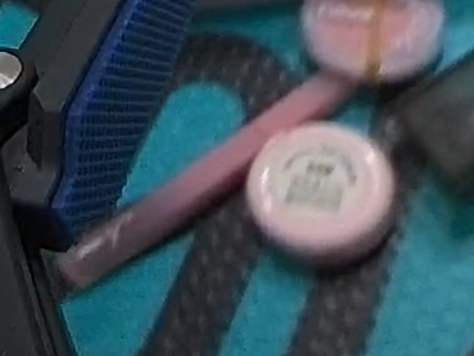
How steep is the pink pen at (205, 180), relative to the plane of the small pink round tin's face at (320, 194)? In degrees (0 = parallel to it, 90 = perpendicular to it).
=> 3°.
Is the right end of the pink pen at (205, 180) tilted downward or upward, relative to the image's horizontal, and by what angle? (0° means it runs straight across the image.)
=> 38° up.
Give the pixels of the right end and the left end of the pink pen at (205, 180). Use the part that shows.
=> (344, 66) and (62, 285)
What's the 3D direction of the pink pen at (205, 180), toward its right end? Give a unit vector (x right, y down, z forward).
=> x=0.76, y=-0.65, z=0.01
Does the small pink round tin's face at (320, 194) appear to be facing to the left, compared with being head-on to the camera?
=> Yes.
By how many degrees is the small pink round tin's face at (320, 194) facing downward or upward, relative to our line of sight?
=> 19° up.
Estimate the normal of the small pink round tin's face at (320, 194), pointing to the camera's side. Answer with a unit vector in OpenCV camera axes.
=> x=-0.22, y=-0.35, z=-0.91
